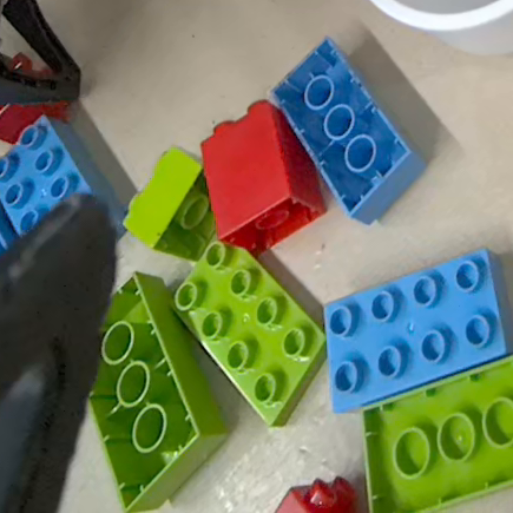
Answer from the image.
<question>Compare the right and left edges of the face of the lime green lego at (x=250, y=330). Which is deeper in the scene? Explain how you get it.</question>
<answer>Normal (right, down, forward): x=-0.46, y=-0.18, z=-0.87
Result: the left edge</answer>
